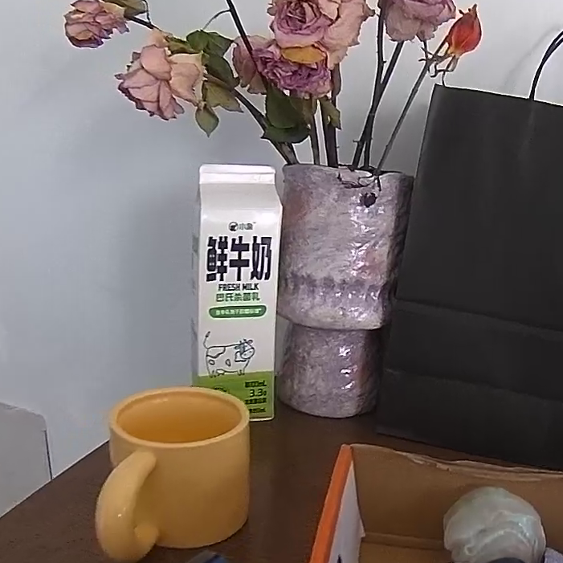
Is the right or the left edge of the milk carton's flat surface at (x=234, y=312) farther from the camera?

right

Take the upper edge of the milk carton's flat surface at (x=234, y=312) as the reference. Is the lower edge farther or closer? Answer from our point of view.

farther

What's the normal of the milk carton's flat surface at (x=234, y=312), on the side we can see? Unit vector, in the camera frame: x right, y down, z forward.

[0.23, 0.18, -0.95]

